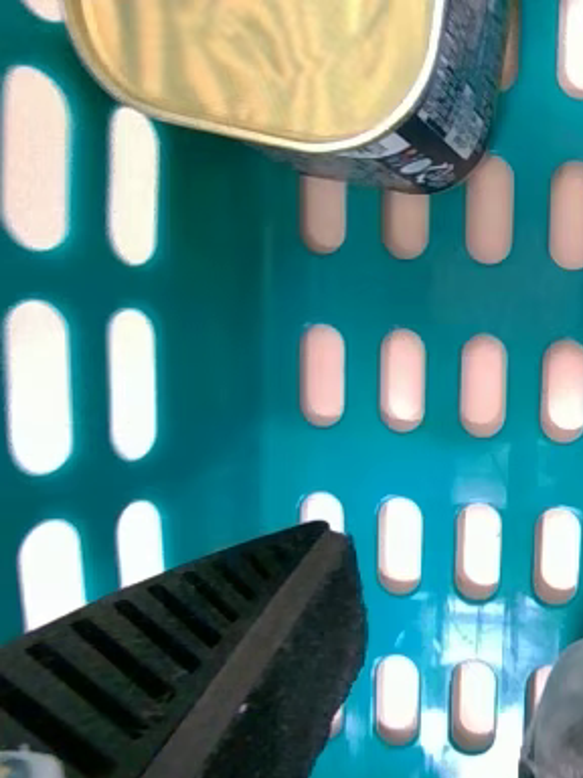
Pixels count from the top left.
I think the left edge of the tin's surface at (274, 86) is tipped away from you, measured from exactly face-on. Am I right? Yes.
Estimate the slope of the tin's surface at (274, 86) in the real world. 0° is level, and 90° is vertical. 2°.
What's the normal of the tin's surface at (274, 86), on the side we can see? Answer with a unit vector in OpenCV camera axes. [-0.41, 0.05, -0.91]
